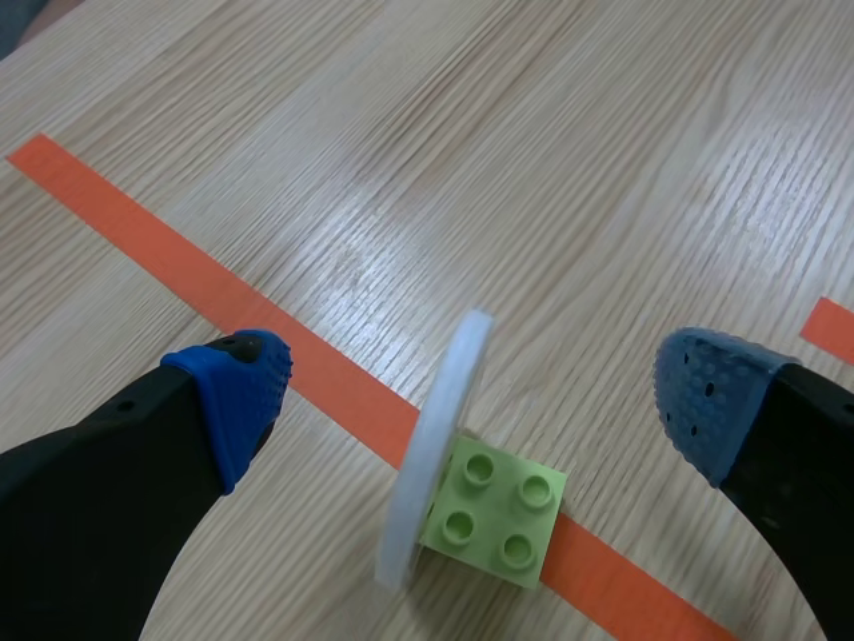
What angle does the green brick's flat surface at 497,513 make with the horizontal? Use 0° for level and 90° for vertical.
3 degrees
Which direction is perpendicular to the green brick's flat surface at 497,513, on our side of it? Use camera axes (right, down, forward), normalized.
[-0.08, -0.37, -0.93]
